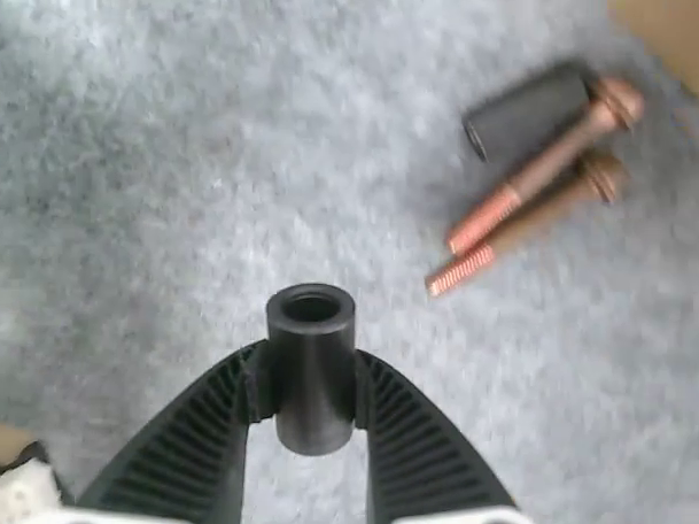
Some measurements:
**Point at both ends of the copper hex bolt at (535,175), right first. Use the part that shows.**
(636,90) and (449,248)

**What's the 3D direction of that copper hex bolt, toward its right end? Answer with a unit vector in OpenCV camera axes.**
(0.68, -0.64, -0.35)

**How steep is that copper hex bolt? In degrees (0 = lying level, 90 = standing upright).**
6 degrees

